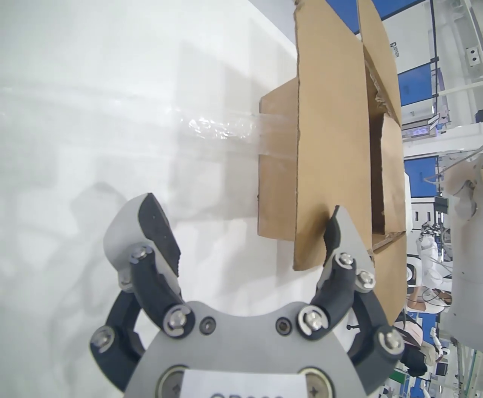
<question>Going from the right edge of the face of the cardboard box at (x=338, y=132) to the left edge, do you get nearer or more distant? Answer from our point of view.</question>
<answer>Nearer</answer>
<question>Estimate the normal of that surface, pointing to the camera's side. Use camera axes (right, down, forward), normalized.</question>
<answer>(0.57, -0.01, -0.82)</answer>
